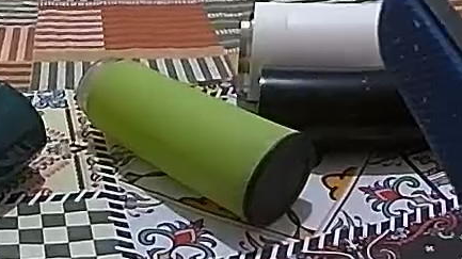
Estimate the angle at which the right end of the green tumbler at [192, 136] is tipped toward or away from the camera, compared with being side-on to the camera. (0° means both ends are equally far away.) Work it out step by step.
Ends: right [299, 195]; left [88, 72]
Axis, left to right (right, down, forward): [0.72, 0.41, -0.55]
Result: toward by 38°

